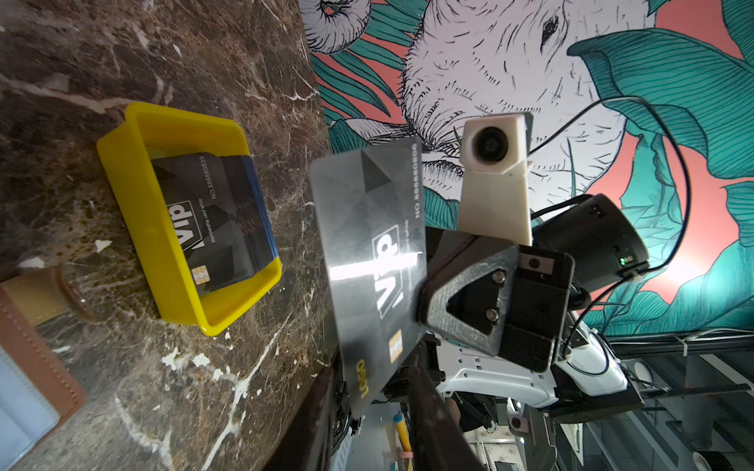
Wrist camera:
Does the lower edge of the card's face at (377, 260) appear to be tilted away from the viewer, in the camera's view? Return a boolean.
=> true
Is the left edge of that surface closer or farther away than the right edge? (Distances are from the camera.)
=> closer
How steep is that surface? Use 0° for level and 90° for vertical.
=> 33°
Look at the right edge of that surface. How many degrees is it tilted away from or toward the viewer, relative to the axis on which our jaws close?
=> away from the viewer by 47°
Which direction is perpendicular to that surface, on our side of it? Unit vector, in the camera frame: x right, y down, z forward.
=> x=0.76, y=0.16, z=-0.63
